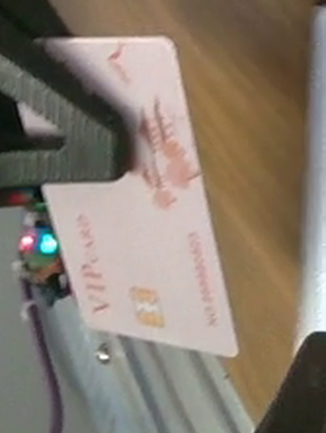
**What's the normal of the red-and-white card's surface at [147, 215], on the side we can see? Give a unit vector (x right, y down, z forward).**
(-0.59, 0.44, -0.68)

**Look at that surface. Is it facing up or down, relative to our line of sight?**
Down

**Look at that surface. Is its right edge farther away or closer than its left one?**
Closer

